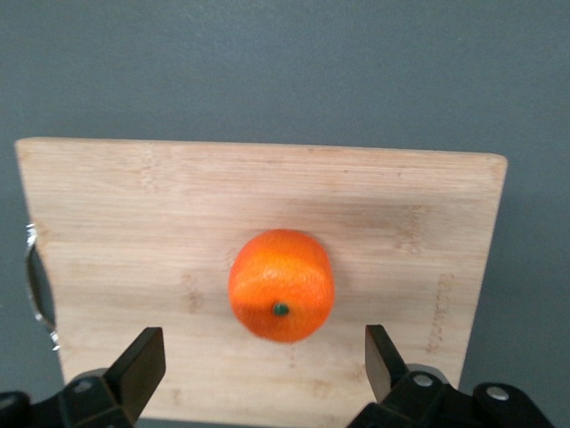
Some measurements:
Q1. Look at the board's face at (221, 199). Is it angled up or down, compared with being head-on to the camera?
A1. Down

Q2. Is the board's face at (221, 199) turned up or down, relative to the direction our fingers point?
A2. Down

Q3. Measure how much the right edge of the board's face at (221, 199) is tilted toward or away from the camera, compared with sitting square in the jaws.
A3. Toward the camera by 3°

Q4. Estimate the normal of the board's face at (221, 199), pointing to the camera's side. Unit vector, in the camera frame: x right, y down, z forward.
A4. [-0.06, 0.29, -0.96]

